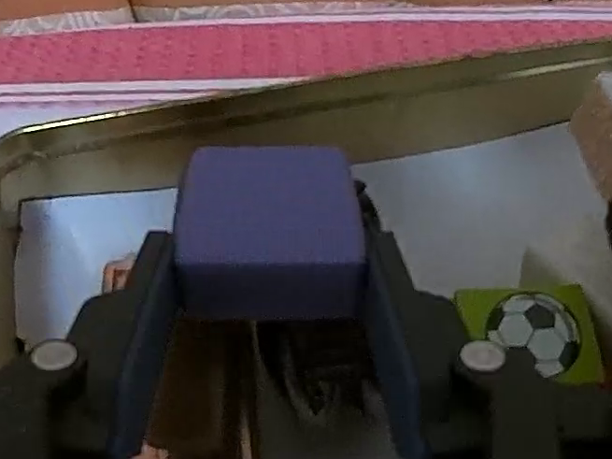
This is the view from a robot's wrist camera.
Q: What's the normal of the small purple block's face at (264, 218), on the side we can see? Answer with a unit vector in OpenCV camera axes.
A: [0.09, -0.63, -0.77]
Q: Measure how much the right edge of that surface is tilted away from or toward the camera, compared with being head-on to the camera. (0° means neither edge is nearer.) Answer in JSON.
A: {"direction": "away", "degrees": 3}
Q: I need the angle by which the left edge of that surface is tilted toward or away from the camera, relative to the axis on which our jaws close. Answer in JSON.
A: {"direction": "toward", "degrees": 2}
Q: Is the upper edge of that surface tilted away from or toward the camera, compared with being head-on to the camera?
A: Away.
